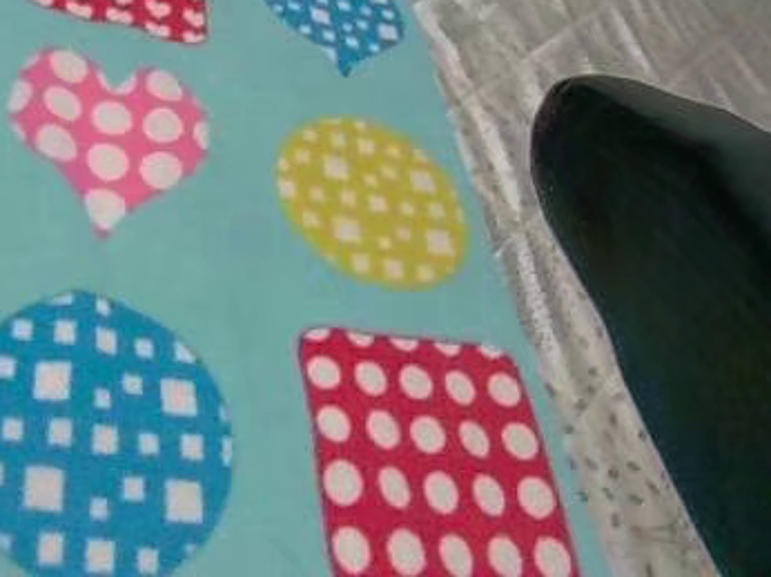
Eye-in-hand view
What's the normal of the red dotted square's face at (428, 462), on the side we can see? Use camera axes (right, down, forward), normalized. (0.46, -0.54, -0.71)
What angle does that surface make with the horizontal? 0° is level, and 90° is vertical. 2°.
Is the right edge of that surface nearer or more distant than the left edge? More distant.
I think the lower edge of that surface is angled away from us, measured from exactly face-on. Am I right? No.
